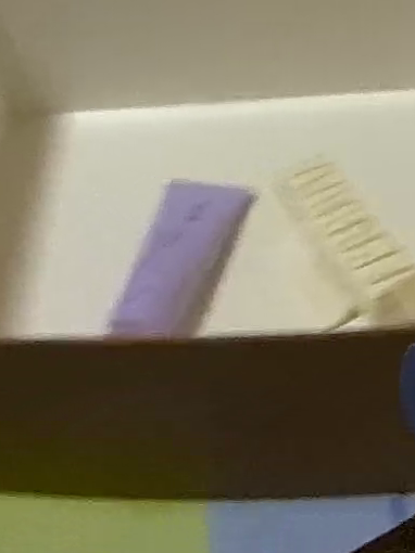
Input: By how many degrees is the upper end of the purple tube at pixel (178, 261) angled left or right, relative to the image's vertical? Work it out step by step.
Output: Ends: upper (219, 174); lower (136, 348)
Result: right by 26 deg
